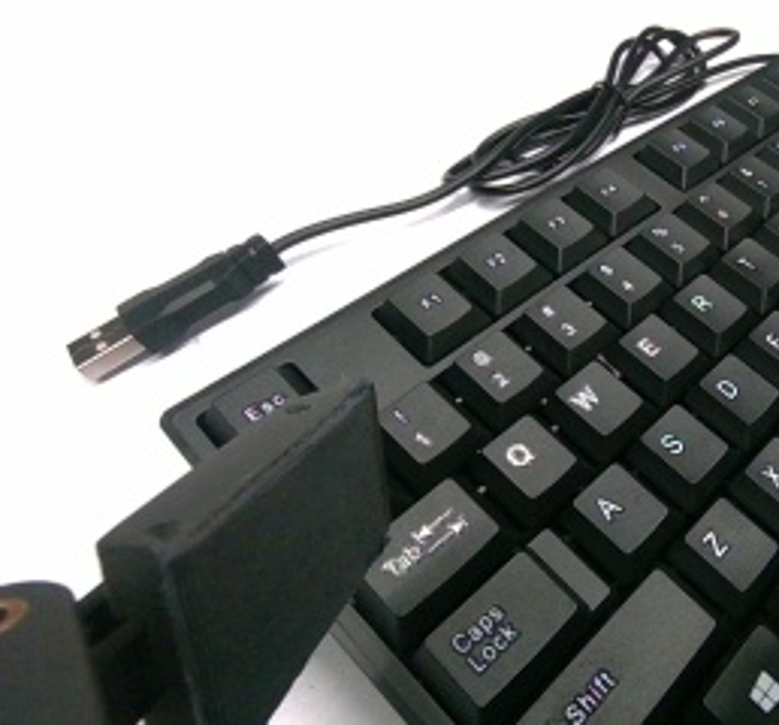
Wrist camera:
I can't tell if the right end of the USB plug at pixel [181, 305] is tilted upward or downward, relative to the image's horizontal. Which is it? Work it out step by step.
Ends: right [272, 249]; left [77, 368]
Result: Upward
